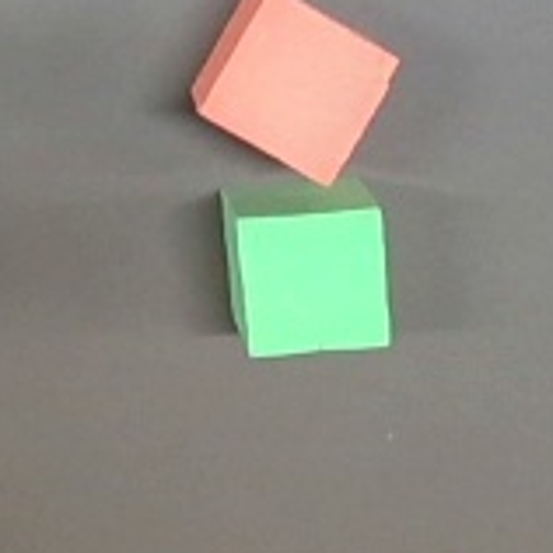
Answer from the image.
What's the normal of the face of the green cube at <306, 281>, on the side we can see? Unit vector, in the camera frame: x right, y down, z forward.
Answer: [0.08, 0.29, -0.95]
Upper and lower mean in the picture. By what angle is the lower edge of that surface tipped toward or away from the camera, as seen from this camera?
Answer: 17 degrees away
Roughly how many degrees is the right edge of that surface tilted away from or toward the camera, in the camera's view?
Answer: 6 degrees away
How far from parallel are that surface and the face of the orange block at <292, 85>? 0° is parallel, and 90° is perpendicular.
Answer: 2 degrees
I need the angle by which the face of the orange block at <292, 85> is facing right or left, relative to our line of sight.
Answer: 7 degrees right
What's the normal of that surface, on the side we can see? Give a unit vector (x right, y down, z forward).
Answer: [0.10, 0.27, -0.96]
